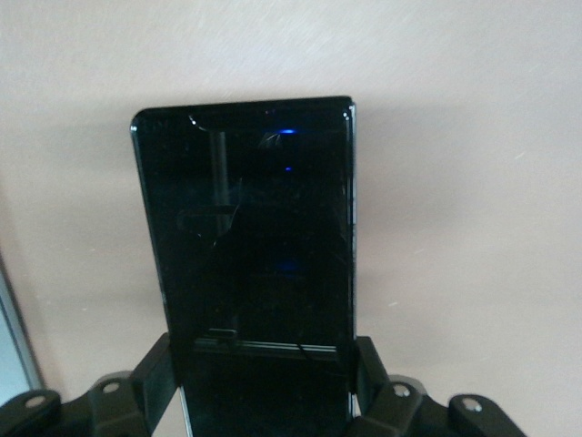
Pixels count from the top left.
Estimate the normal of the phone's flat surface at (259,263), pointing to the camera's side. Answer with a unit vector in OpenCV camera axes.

(-0.10, 0.31, -0.95)

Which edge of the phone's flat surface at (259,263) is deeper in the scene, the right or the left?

left

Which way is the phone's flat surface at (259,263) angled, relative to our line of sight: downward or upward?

down

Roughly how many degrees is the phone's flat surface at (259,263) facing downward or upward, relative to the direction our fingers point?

12° down

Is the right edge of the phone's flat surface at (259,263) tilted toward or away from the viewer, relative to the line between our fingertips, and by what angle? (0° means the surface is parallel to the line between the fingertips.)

6° toward

